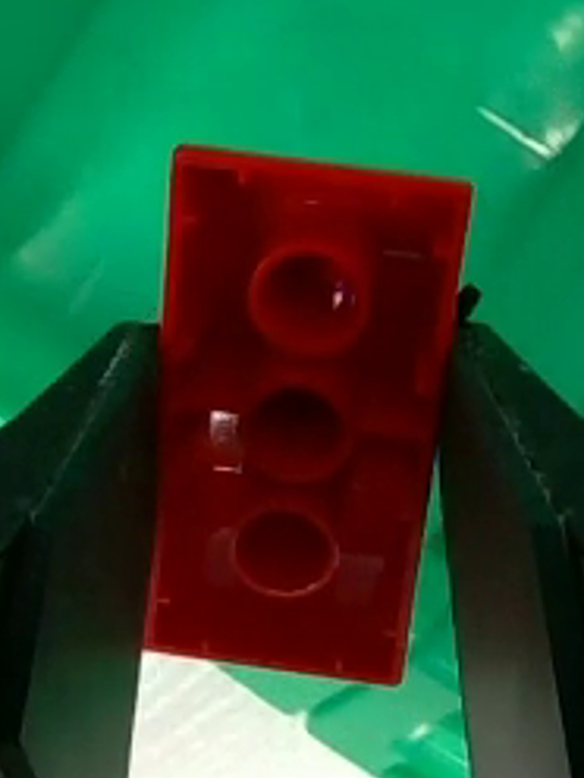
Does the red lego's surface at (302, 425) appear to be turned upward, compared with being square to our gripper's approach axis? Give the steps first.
Normal (right, down, forward): x=-0.05, y=0.33, z=-0.94
Fingers: x=0.01, y=-0.85, z=0.52
Result: Yes
